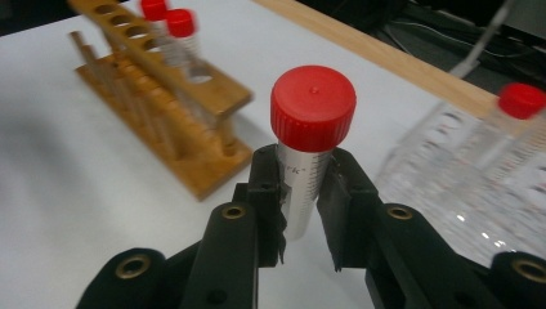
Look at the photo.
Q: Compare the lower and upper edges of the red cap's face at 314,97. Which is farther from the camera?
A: Upper
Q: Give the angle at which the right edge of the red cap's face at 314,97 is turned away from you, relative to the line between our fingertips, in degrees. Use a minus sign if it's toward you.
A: -1
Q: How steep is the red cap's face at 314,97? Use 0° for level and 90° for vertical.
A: 8 deg
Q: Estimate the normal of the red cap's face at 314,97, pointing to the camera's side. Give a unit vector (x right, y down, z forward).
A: [-0.01, -0.50, -0.87]
